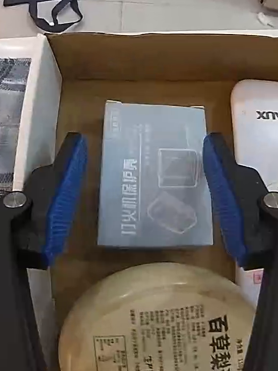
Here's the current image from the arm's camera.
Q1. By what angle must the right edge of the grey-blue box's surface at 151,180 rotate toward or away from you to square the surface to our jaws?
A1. Turn it 6 deg toward me.

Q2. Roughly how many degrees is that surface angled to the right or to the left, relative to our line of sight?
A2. 8 deg right.

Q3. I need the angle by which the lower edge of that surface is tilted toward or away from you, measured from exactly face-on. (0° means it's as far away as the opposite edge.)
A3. 11 deg toward.

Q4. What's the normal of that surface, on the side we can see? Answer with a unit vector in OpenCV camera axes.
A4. [0.11, -0.18, -0.98]

